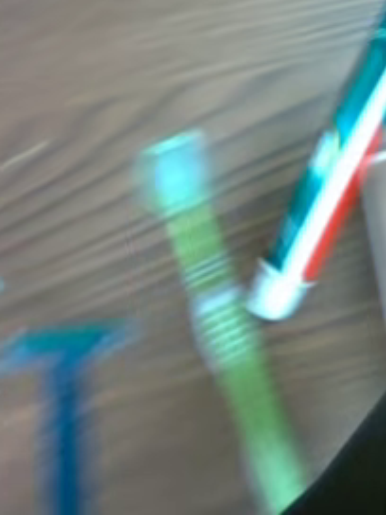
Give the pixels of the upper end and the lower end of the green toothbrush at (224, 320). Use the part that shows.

(162, 138) and (289, 507)

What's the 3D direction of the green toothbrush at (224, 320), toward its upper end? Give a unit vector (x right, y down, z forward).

[-0.32, -0.95, -0.03]

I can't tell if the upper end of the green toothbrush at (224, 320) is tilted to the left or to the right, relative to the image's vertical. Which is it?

left

